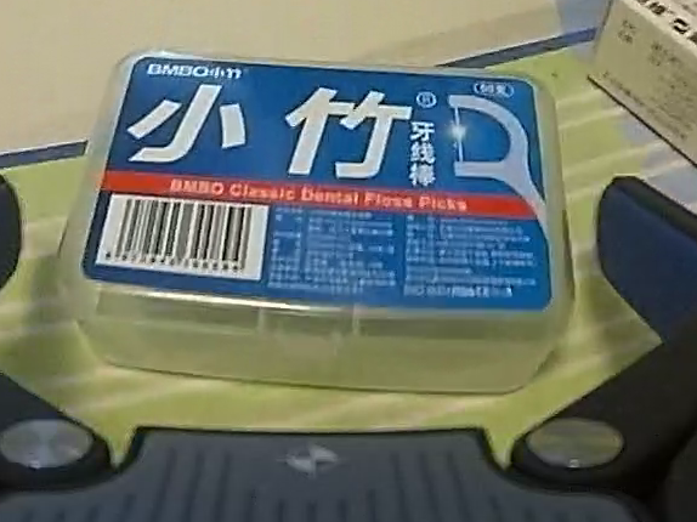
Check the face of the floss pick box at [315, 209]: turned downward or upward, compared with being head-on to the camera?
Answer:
Upward.
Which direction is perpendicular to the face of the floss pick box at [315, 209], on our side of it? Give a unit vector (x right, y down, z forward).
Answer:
x=0.03, y=-0.44, z=-0.90
